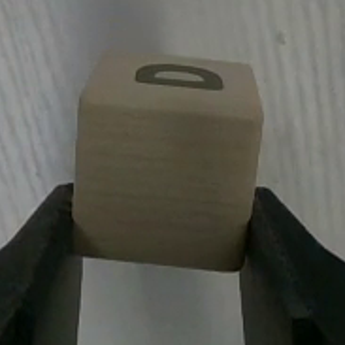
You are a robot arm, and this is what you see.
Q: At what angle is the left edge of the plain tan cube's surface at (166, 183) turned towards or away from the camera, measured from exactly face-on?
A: 2 degrees away
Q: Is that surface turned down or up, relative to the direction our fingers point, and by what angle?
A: 34 degrees up
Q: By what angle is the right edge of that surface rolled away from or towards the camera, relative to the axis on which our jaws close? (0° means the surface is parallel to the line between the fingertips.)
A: 1 degree towards
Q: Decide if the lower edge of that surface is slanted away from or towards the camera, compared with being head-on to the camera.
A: away
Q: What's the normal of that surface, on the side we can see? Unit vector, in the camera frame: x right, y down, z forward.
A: x=-0.02, y=0.38, z=-0.92
